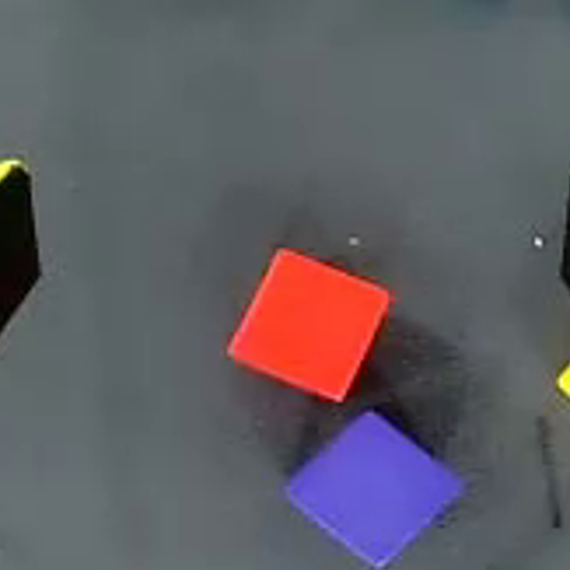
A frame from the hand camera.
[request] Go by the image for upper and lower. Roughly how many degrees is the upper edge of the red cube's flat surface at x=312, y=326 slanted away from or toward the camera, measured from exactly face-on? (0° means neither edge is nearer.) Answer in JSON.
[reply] {"direction": "away", "degrees": 7}
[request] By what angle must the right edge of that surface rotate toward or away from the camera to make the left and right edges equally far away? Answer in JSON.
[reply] {"turn": "none", "degrees": 0}
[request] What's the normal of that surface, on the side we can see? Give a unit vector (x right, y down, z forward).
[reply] [-0.03, -0.18, -0.98]
